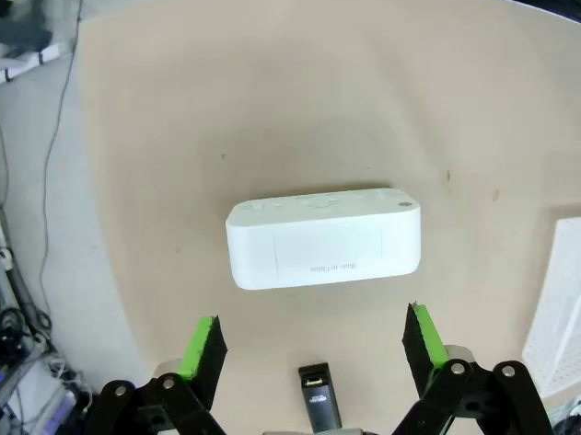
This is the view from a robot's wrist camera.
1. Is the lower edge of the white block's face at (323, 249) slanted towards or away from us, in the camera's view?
away from us
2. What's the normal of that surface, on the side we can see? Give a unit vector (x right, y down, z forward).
x=-0.01, y=0.28, z=-0.96
